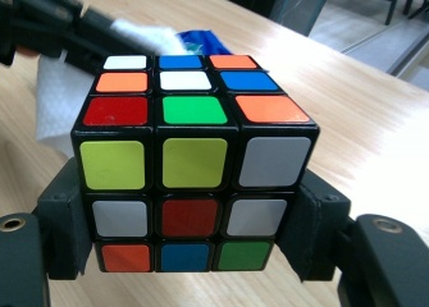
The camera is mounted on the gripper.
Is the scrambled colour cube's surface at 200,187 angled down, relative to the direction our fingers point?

Yes

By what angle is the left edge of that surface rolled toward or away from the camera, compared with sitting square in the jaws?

1 degree toward

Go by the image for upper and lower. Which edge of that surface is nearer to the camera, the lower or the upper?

Upper

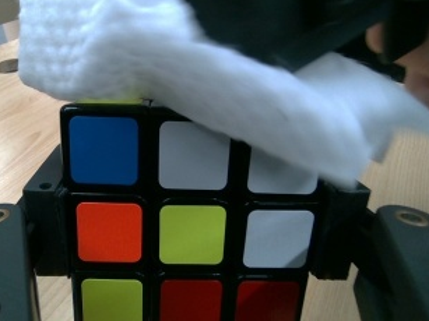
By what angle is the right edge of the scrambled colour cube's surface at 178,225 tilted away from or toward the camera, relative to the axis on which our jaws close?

2 degrees toward

